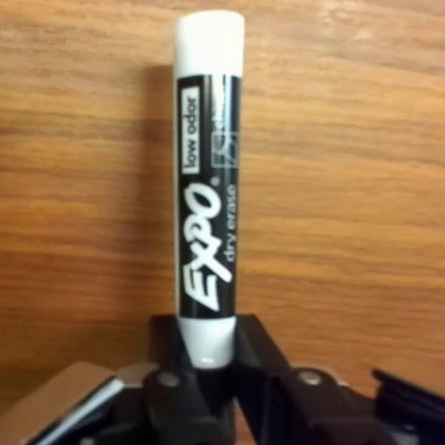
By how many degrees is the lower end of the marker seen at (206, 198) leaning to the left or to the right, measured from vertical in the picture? 1 degree to the left
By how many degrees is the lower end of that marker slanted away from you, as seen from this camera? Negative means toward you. 4
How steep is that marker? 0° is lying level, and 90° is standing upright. 1 degree
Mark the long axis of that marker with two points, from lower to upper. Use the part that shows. (204, 368) and (208, 10)
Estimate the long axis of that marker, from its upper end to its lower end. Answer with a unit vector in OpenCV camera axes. x=-0.01, y=1.00, z=0.10
